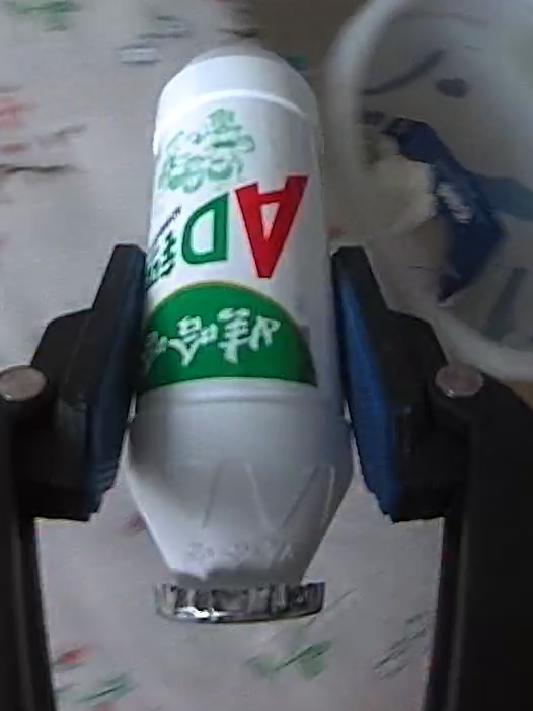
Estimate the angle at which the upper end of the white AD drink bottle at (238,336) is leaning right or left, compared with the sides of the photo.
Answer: 1° right
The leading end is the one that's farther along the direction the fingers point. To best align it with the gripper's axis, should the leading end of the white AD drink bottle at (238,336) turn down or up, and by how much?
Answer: turn it 41° down
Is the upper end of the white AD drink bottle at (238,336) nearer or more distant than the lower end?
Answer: more distant
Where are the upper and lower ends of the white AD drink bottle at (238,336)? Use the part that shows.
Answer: (241,46) and (234,621)
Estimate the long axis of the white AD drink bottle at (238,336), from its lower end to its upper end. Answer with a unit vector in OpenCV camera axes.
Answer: [-0.01, -0.98, 0.20]
